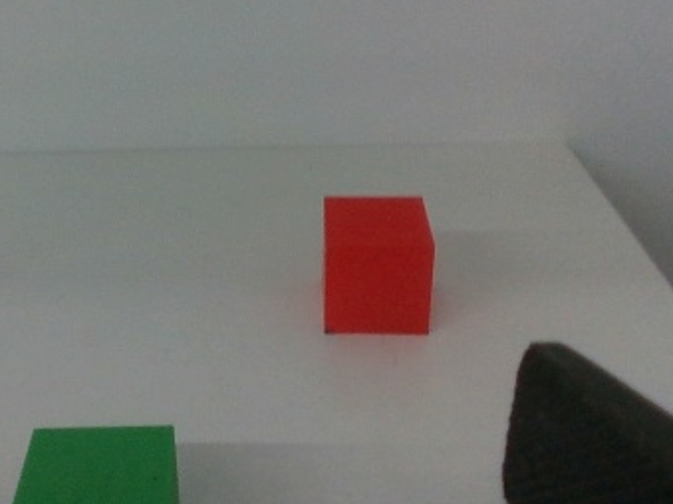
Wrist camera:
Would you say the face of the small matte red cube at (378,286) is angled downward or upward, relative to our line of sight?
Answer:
Downward
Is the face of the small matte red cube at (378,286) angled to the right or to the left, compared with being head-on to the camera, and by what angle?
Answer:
7 degrees to the right
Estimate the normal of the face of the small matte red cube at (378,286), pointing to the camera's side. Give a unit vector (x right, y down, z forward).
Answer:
[0.07, 0.51, -0.86]
